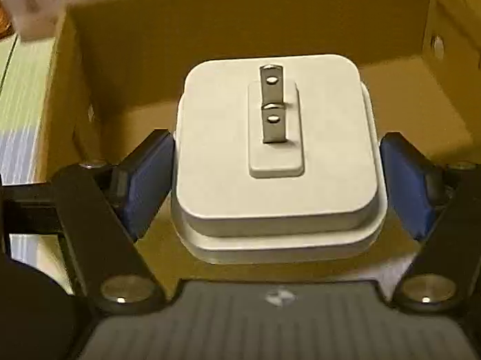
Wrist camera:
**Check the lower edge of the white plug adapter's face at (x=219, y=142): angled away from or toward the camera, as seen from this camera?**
toward

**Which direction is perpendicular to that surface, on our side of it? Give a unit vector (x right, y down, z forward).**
(-0.08, -0.53, -0.85)

